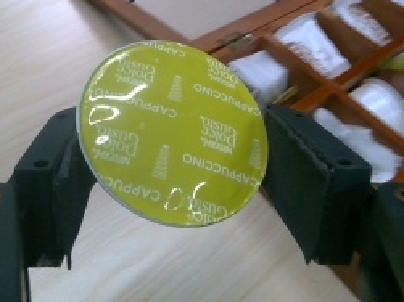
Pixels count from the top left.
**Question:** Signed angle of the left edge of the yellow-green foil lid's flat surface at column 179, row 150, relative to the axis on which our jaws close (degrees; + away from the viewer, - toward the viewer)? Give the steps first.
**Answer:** Normal (right, down, forward): x=0.44, y=-0.29, z=-0.85
Line between the fingertips: x=0.99, y=-0.01, z=0.16
Result: -17

